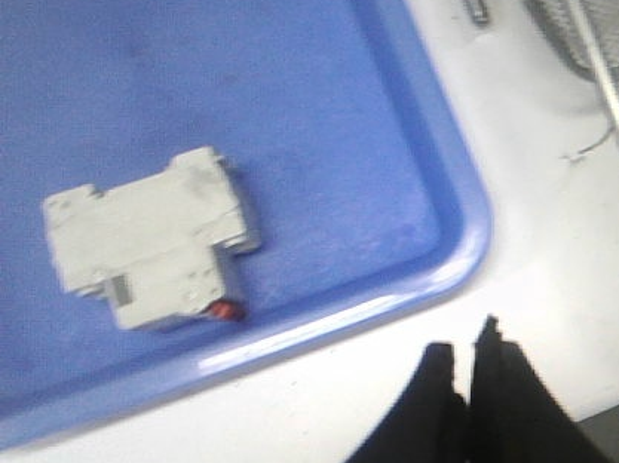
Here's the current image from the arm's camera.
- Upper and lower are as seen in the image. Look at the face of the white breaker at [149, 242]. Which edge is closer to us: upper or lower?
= the lower edge
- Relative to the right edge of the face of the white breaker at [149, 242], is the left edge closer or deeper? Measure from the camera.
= deeper
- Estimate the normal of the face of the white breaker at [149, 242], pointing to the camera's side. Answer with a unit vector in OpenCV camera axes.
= [-0.17, -0.17, -0.97]
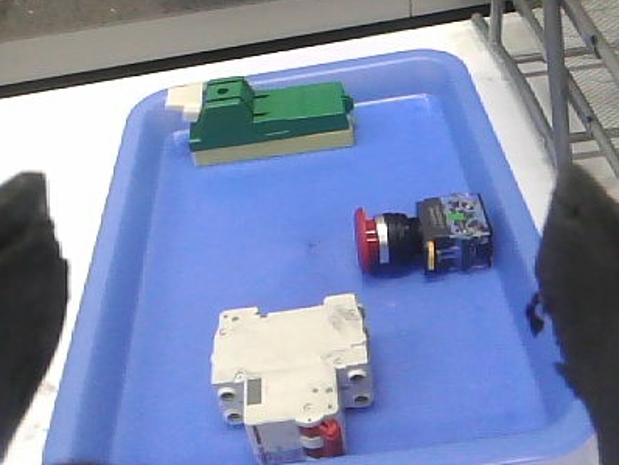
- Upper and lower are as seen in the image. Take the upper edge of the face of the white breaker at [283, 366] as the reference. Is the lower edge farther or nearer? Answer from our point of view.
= nearer
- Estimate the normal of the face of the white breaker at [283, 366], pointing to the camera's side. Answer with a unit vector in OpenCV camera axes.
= [-0.14, -0.69, -0.71]
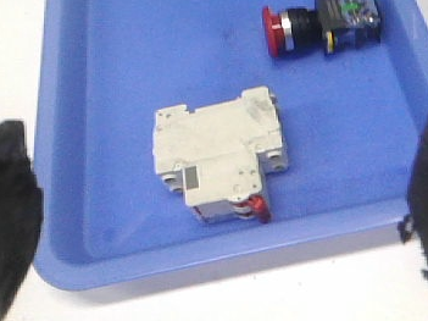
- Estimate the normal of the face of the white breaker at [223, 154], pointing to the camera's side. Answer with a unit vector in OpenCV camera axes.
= [-0.22, -0.39, -0.90]
